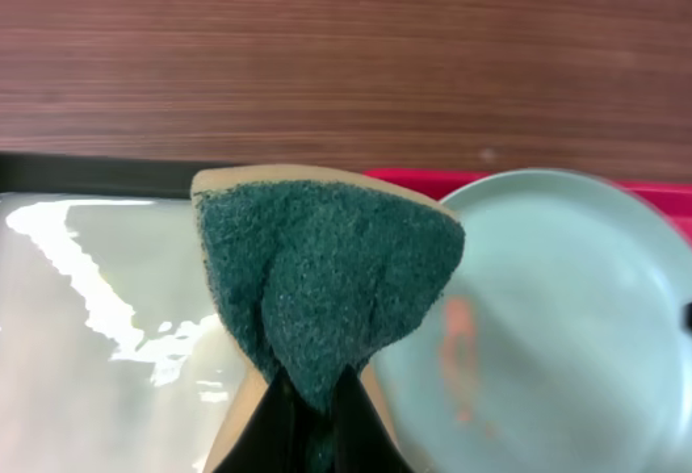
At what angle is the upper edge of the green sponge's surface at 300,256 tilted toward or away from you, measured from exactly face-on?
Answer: Toward by 8 deg
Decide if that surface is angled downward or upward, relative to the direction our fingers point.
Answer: Up
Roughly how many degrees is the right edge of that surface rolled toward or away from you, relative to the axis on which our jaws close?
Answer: Away by 8 deg
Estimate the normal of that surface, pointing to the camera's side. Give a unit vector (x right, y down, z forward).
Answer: (0.20, 0.09, -0.98)
